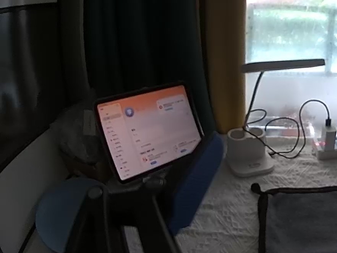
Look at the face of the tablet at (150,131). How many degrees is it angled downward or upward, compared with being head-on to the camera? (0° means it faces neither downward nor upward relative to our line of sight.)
4° upward
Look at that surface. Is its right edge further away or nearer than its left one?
Further away
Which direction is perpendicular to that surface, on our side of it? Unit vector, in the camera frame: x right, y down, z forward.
x=0.36, y=-0.08, z=-0.93
